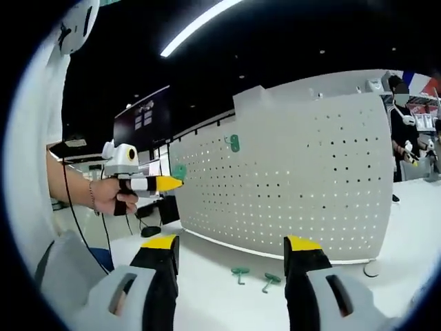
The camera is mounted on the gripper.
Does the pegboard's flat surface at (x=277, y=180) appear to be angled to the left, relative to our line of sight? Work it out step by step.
Normal (right, down, forward): [-0.66, 0.09, -0.75]
Result: yep
